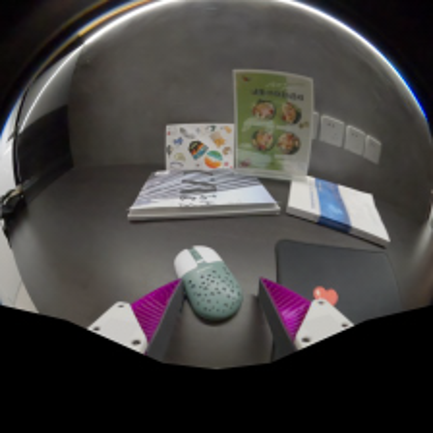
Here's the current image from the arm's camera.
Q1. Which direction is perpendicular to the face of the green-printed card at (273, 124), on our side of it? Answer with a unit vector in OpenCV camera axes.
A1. x=-0.23, y=0.56, z=-0.80

